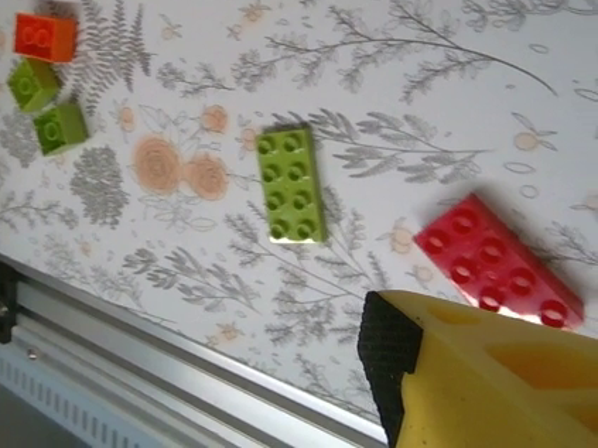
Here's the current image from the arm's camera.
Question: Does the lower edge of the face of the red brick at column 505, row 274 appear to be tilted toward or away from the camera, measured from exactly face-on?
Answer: away

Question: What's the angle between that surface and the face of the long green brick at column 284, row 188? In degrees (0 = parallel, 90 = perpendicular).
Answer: 3°

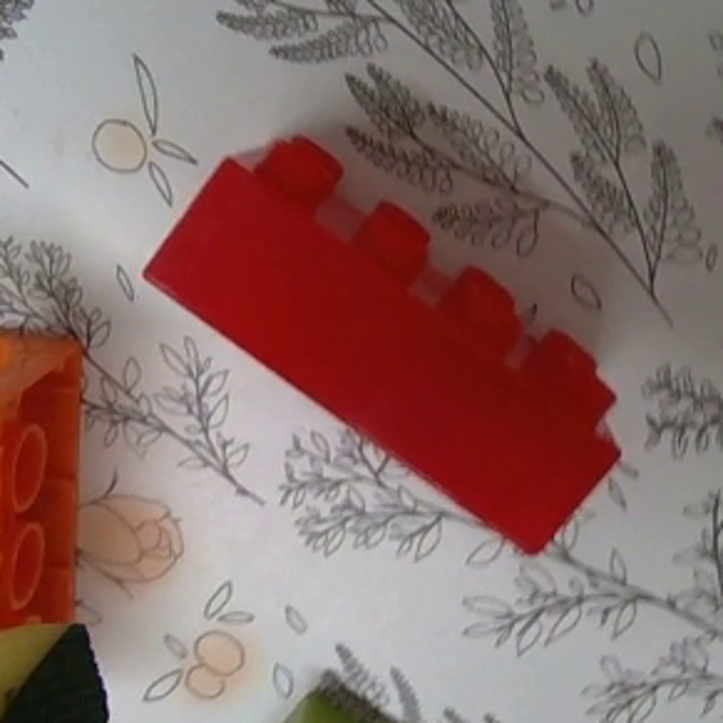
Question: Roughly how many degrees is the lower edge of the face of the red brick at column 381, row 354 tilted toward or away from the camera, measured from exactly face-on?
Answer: 16° away

